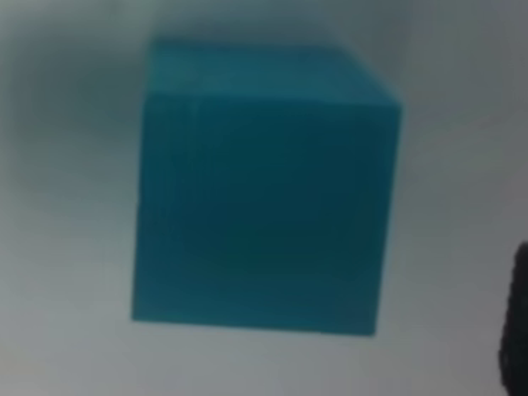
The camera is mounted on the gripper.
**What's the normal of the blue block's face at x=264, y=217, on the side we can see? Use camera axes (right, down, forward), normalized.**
[0.17, 0.30, -0.94]

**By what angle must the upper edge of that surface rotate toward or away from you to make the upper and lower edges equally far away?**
turn it 19 deg away from me

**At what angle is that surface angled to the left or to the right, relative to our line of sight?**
10 deg to the right

